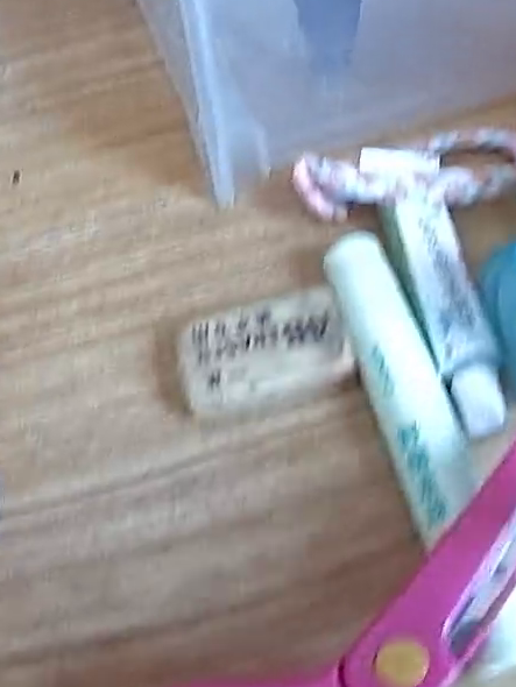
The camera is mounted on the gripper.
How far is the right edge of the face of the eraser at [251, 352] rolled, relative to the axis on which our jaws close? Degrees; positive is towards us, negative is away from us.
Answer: 7
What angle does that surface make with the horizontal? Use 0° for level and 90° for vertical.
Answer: 5°
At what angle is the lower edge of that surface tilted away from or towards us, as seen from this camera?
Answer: 28° towards us
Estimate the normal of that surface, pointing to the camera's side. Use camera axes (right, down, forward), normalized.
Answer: x=-0.15, y=-0.47, z=-0.87
